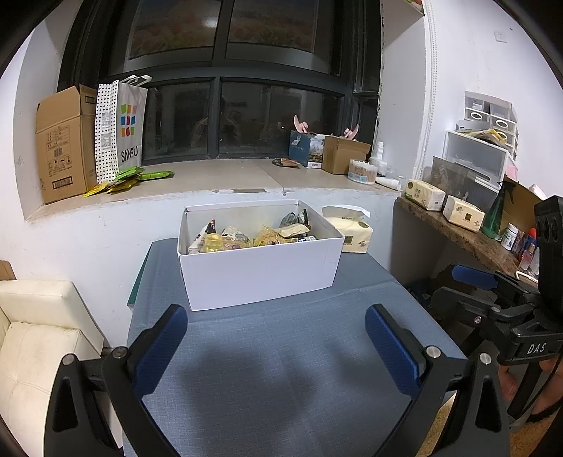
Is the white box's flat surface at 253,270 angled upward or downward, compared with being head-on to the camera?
Down
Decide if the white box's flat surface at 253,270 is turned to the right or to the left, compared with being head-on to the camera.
Right
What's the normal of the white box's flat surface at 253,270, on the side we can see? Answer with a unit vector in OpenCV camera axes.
(0.35, 0.45, -0.83)
